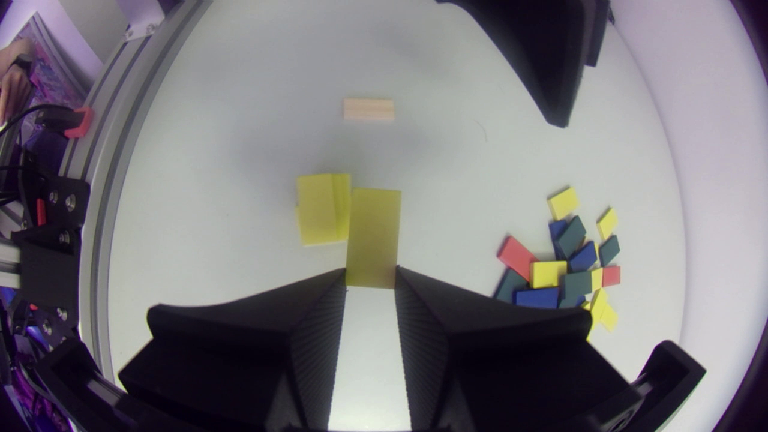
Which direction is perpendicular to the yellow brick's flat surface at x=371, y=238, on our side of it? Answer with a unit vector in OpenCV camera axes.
(0.04, -0.13, -0.99)
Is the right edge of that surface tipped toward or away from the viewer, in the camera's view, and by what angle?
0°
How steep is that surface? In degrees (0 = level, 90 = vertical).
8°
